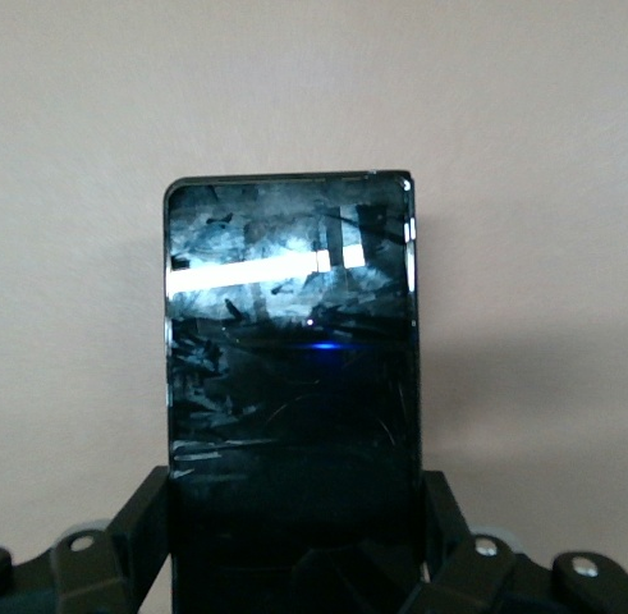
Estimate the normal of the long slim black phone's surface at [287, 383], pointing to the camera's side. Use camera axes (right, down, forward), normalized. x=-0.05, y=0.02, z=-1.00
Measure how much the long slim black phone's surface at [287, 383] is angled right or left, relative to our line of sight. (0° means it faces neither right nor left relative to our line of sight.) left by 6°
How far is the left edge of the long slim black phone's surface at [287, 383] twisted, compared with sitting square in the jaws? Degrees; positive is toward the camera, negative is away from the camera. -1
